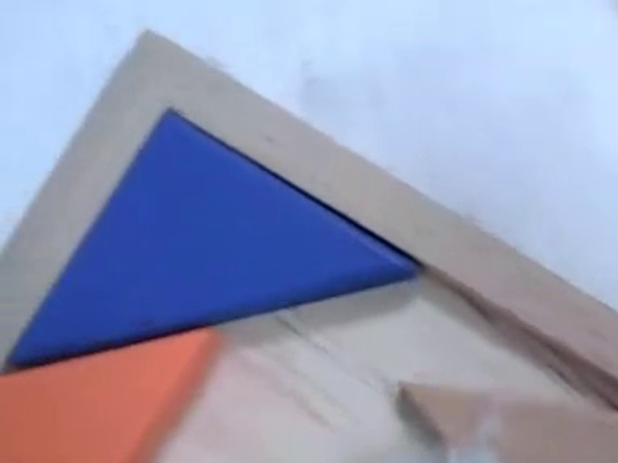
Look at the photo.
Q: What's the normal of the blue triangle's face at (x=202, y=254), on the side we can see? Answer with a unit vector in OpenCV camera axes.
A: (-0.28, -0.21, -0.94)
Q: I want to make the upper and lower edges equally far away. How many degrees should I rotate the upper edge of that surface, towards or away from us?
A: Turn it towards us by 11 degrees.
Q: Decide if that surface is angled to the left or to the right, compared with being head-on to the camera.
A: To the left.
